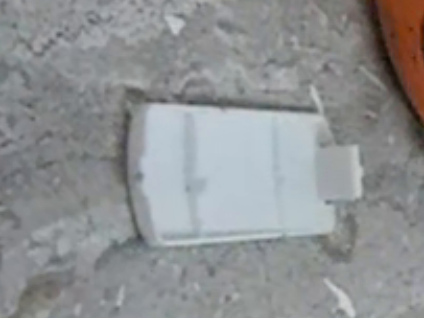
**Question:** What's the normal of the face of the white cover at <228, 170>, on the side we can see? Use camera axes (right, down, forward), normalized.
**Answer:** x=0.79, y=-0.05, z=-0.61

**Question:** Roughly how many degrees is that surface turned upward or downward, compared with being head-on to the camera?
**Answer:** Up by 4 deg

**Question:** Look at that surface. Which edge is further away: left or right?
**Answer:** Right

